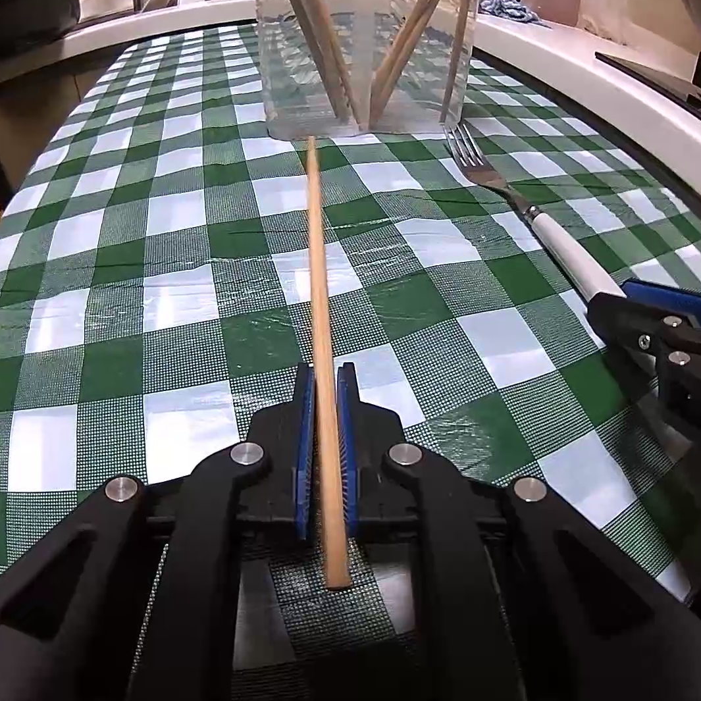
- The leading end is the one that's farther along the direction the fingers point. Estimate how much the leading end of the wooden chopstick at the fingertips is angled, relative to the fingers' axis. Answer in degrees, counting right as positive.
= -3
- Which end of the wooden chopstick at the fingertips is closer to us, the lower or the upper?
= lower
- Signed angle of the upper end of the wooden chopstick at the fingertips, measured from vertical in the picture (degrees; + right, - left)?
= -3
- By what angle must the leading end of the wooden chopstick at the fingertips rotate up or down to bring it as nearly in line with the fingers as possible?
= turn it down by 26°
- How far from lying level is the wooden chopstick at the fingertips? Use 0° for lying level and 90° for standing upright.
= 4°
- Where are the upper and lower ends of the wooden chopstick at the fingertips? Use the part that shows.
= (311,136) and (336,588)
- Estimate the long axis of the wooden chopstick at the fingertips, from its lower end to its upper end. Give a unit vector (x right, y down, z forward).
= [-0.09, -0.78, 0.61]
